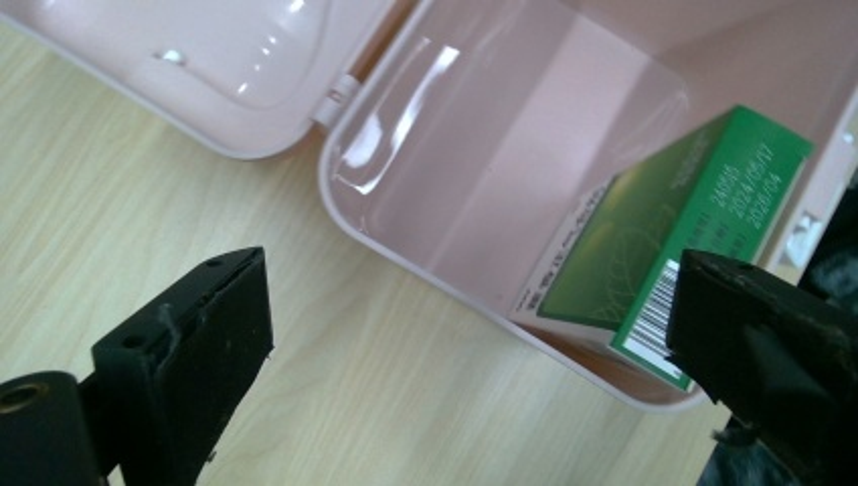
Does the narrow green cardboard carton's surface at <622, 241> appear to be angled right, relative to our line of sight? No
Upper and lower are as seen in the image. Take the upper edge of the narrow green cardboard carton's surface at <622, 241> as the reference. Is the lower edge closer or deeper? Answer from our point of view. Closer
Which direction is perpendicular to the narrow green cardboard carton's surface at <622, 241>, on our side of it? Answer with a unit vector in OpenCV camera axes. [-0.85, -0.53, 0.02]
